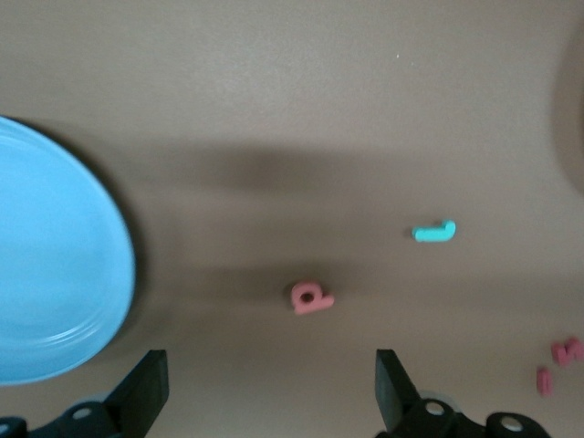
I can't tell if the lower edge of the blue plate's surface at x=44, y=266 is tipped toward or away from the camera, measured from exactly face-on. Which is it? away from the camera
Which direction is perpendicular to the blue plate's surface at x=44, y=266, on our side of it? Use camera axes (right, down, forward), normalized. [0.03, 0.27, -0.96]
